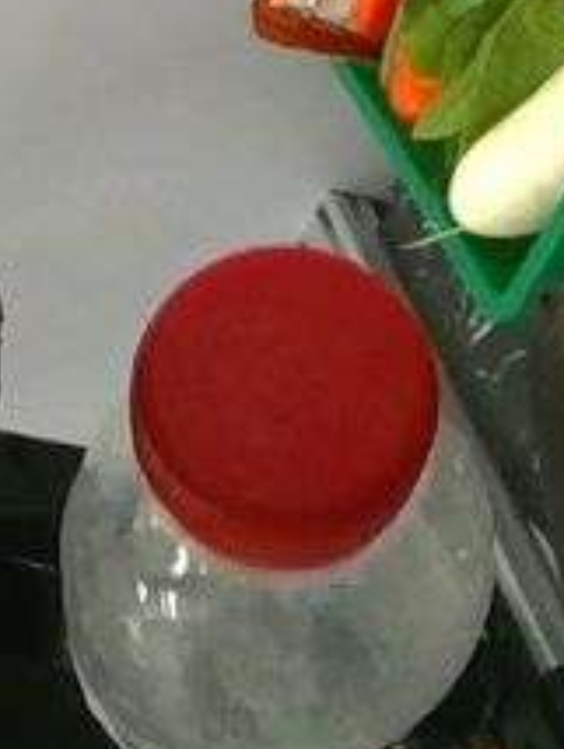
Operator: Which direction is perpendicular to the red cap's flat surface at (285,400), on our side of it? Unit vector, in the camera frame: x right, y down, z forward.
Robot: x=-0.01, y=-0.29, z=-0.96
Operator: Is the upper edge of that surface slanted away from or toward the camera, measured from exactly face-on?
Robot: Away
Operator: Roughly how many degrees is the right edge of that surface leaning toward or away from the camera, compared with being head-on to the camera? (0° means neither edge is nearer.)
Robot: 0°
